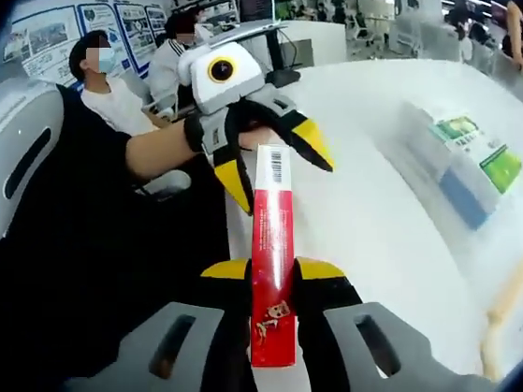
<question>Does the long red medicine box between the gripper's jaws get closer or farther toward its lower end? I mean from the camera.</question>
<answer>Closer</answer>
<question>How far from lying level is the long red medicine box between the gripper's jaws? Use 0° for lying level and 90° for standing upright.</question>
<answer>6°</answer>
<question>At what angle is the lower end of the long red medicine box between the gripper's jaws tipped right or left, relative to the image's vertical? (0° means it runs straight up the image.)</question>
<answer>1° left</answer>
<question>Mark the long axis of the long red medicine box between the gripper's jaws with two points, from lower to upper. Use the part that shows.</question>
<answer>(271,367) and (274,145)</answer>
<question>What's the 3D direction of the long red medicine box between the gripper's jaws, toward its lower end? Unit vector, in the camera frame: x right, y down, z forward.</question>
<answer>[-0.04, 0.87, -0.49]</answer>
